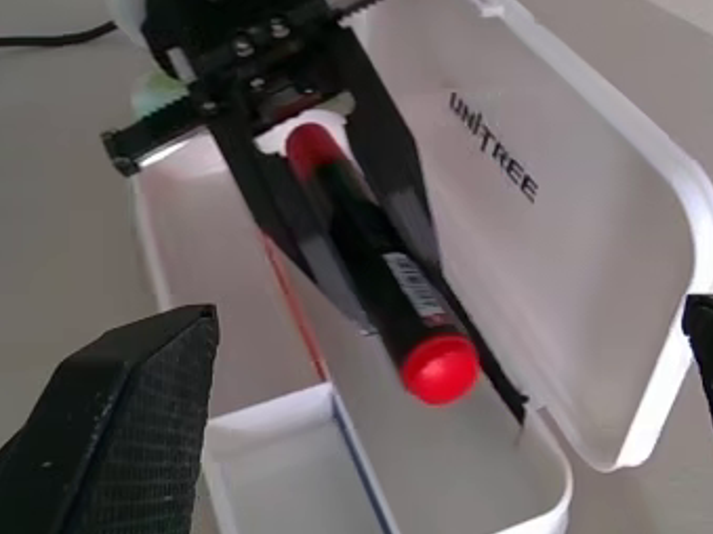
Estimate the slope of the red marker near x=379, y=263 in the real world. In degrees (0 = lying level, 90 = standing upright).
10°
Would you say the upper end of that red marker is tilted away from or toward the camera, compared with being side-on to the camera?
away
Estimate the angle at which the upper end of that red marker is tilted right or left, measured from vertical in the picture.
left by 30°
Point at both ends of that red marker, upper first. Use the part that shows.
x=299, y=126 and x=458, y=399
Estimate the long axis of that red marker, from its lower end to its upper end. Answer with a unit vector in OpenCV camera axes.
(-0.41, -0.73, 0.56)
